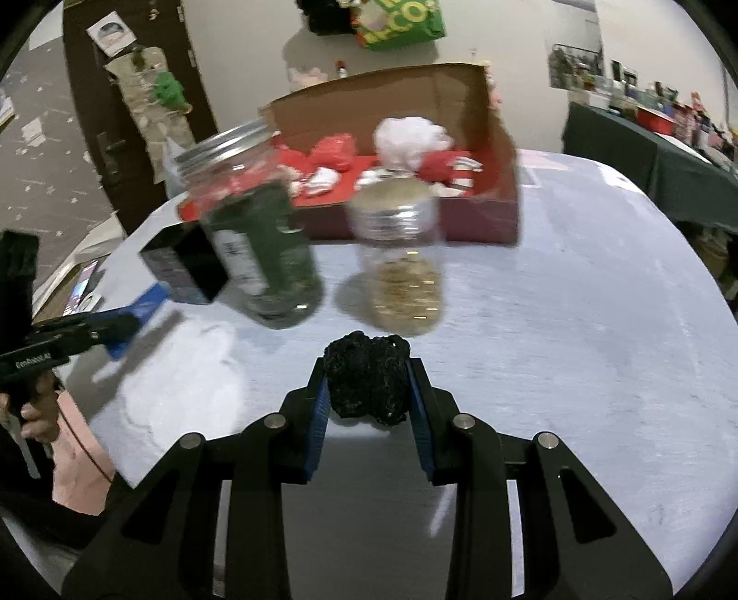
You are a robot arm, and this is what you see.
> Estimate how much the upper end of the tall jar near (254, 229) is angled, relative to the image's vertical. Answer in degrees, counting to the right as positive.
-23
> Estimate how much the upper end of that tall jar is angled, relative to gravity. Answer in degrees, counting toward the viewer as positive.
-4
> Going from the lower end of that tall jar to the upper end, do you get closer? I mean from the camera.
yes
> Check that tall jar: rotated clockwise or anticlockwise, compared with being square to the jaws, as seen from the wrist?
anticlockwise
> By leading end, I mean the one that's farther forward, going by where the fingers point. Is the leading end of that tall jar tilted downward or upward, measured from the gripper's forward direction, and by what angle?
66° down
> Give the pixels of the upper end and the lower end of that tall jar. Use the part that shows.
(218, 134) and (297, 322)
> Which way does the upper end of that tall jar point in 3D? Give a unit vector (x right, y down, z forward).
(-0.20, -0.75, -0.63)
